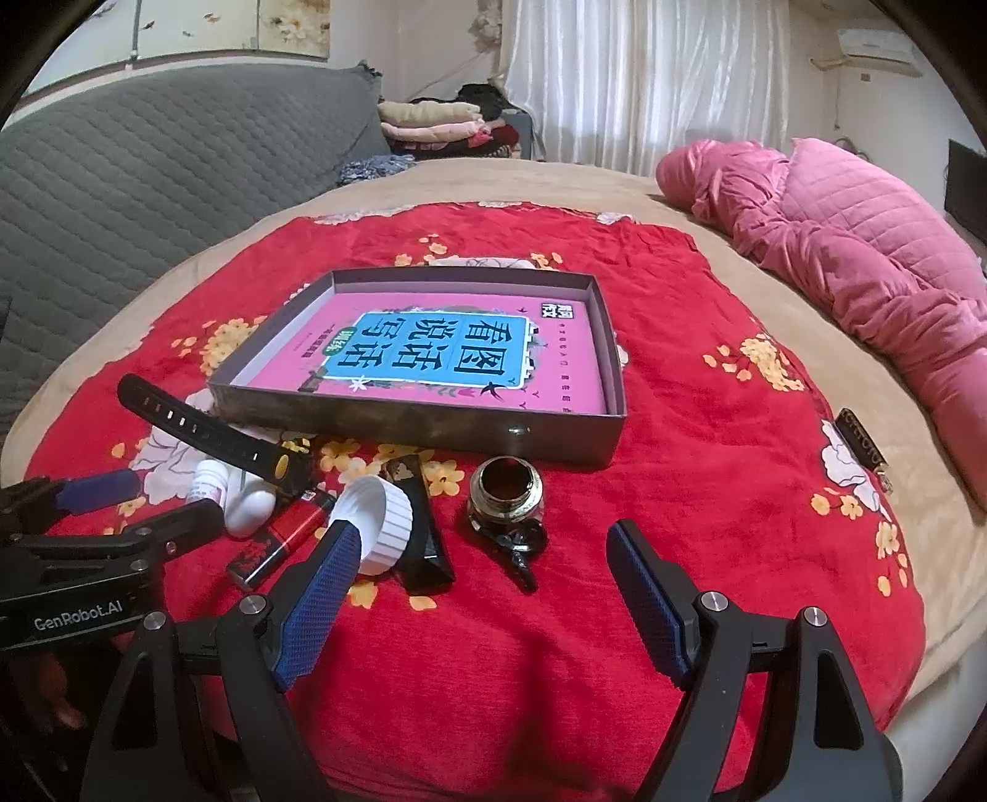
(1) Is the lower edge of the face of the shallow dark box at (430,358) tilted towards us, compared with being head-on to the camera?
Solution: yes
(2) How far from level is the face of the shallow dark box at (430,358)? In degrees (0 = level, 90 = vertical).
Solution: 2°
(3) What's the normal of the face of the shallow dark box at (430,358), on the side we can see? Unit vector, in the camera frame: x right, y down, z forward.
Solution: [0.00, -0.77, -0.64]
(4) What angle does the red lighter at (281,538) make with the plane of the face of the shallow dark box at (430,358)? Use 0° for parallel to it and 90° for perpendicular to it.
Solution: 10°
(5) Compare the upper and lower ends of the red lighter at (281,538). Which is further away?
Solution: the upper end
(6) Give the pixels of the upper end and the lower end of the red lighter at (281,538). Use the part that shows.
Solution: (329,491) and (235,586)
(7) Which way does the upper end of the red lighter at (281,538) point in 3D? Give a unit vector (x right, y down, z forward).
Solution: [0.37, -0.45, 0.81]
